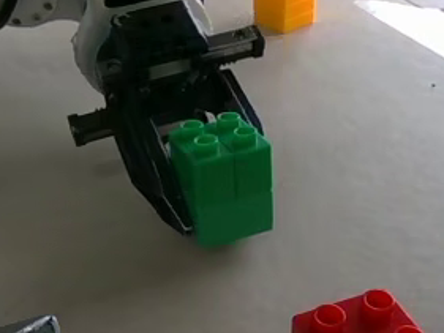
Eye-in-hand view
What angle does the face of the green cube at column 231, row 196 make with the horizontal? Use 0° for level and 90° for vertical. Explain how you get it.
Normal (right, down, forward): x=0.24, y=0.43, z=-0.87
Up: x=-0.05, y=-0.83, z=-0.56
Result: 83°.
